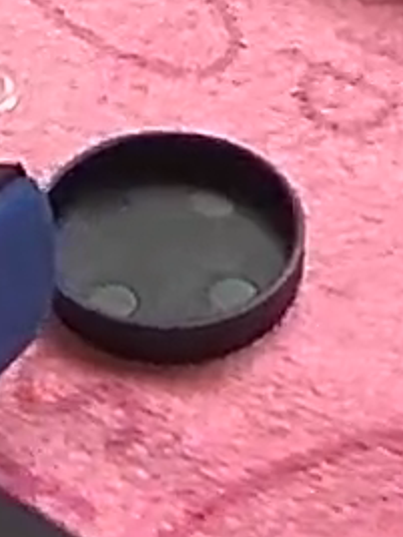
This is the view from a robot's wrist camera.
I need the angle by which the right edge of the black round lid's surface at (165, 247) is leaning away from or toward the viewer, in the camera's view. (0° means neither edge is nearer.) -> 3 deg toward.
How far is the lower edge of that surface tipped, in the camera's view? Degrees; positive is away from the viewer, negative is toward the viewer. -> -42
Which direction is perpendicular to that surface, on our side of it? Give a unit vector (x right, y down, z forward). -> x=-0.03, y=-0.66, z=-0.75
